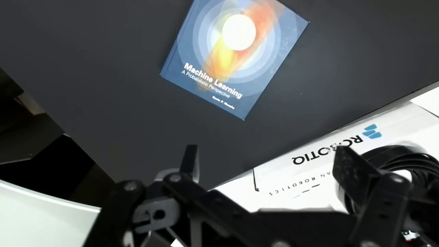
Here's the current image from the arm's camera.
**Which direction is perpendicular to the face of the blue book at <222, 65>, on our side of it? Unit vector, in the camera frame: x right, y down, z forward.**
x=-0.02, y=0.43, z=-0.90

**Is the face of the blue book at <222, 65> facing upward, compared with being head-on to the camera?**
No.

